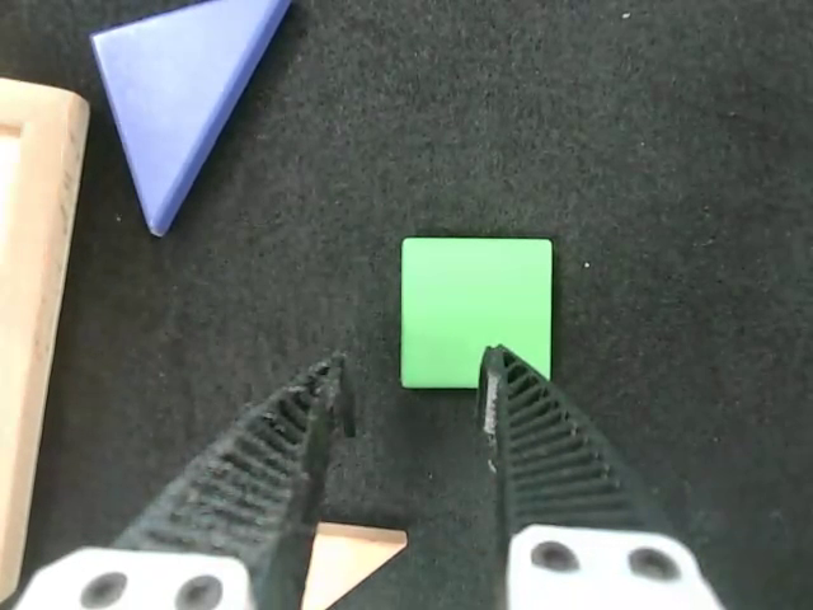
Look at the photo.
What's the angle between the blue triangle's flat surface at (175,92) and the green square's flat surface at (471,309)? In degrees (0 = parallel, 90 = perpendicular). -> 2°
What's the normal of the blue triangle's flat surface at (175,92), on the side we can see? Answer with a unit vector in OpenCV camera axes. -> (0.06, 0.04, -1.00)
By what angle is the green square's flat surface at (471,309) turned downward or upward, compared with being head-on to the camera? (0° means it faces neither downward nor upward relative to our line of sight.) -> 1° down
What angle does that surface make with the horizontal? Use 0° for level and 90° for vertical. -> 2°
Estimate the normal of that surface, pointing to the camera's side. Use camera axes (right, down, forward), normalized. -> (0.05, 0.02, -1.00)
